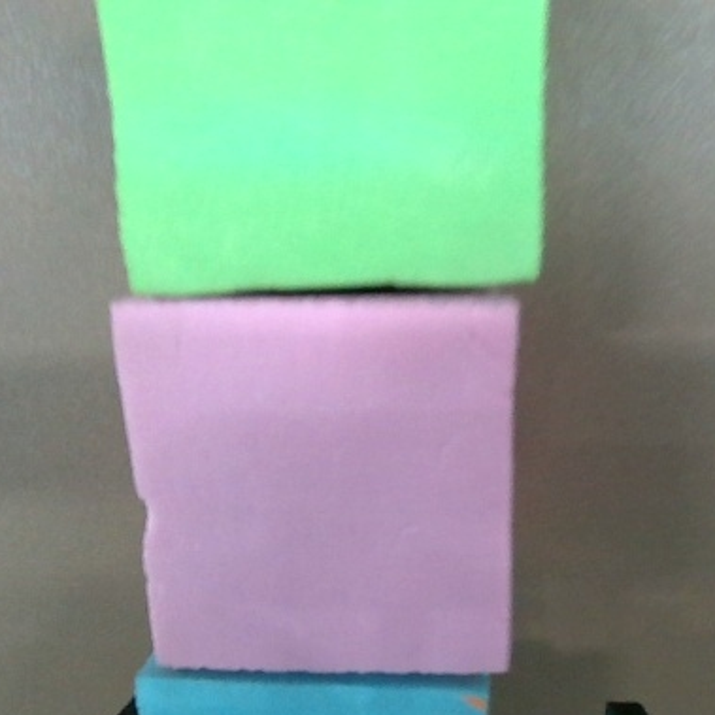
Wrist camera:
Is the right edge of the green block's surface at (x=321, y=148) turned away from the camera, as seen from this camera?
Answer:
No.
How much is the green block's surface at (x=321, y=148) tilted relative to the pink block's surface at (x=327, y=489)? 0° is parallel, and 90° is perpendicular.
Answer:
2 degrees.
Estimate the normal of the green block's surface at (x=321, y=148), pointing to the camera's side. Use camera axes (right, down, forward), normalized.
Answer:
x=-0.12, y=0.12, z=-0.99
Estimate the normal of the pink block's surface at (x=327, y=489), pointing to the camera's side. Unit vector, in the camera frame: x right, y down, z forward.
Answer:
x=-0.10, y=0.16, z=-0.98
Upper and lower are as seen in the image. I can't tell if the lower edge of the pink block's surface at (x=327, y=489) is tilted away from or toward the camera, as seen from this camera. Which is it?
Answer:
Away.
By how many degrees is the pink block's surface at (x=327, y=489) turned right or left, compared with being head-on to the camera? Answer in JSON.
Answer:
{"direction": "left", "degrees": 8}
